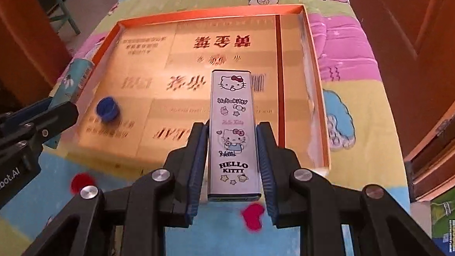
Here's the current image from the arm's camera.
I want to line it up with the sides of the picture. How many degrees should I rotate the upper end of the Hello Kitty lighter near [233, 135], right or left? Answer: Turn it right by 2°
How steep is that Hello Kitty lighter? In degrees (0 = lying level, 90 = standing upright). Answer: 5°
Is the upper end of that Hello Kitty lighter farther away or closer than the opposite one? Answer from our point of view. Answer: Farther away
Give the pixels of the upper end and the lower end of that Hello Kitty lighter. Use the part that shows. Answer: [230, 69] and [235, 200]
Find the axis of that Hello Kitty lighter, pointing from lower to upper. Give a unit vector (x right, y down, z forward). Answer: (-0.03, -0.91, 0.41)
